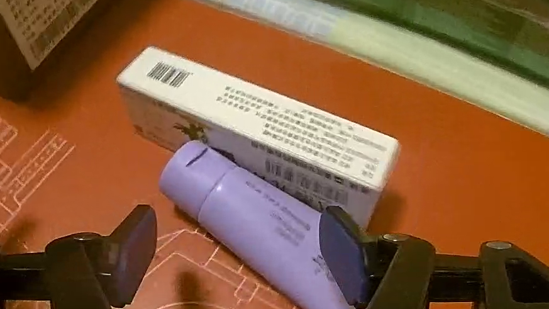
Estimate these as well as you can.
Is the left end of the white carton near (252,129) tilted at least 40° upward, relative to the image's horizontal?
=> No
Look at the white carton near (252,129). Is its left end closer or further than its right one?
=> Further
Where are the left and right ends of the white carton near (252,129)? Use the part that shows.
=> (119,74) and (385,184)
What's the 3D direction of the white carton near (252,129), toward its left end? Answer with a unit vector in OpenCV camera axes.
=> x=-0.88, y=-0.38, z=0.28
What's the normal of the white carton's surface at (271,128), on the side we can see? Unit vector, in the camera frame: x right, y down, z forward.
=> x=-0.02, y=-0.53, z=-0.85
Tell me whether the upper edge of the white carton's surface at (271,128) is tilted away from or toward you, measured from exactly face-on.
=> Away from me
